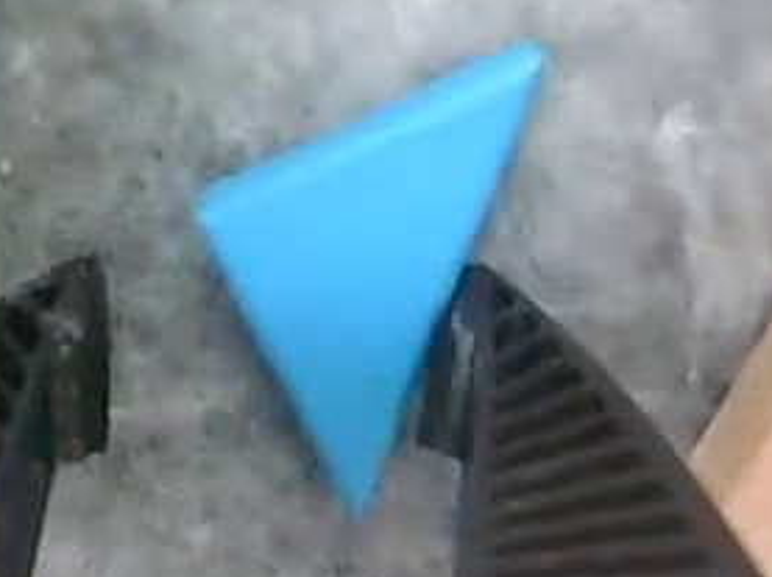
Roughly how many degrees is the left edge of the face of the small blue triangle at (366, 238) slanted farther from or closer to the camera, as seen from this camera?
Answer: 5° closer to the camera
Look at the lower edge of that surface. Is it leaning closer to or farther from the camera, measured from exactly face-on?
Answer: farther from the camera
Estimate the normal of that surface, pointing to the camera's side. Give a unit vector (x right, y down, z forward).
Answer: [0.10, 0.30, -0.95]
